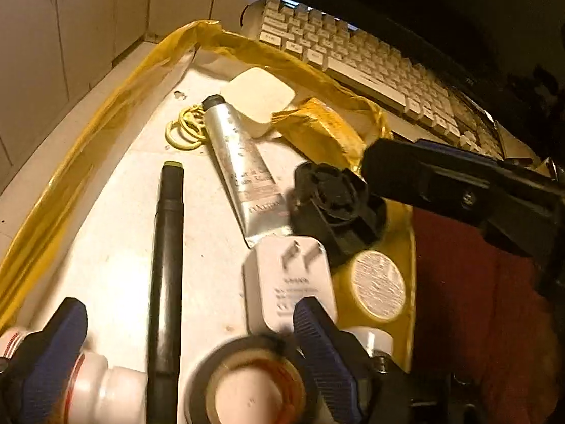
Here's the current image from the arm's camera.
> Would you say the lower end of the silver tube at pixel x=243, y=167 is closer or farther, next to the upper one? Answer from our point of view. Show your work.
Ends: lower x=274, y=239; upper x=209, y=96
Axis, upper to lower (right, down, forward): [0.40, 0.90, -0.18]
Result: Closer
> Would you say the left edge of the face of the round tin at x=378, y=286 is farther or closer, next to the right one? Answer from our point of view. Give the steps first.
Normal (right, down, forward): [0.39, -0.54, -0.75]
Result: Closer
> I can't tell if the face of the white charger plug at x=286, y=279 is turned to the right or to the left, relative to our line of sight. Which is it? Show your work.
Normal (right, down, forward): [0.37, -0.53, -0.76]
Result: To the right
